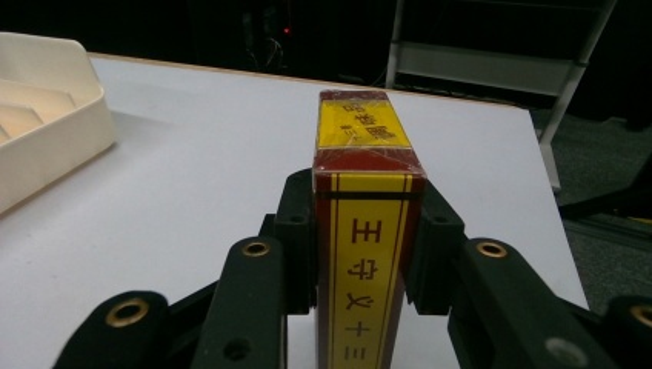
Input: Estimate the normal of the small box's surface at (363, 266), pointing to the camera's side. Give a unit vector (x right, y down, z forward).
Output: x=0.01, y=0.39, z=-0.92
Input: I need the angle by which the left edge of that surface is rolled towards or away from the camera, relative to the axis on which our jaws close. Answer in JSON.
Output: {"direction": "none", "degrees": 0}
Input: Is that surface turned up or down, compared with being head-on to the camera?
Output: down
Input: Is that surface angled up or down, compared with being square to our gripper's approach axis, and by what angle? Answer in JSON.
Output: {"direction": "down", "degrees": 3}
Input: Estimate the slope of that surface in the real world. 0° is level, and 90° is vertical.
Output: 75°
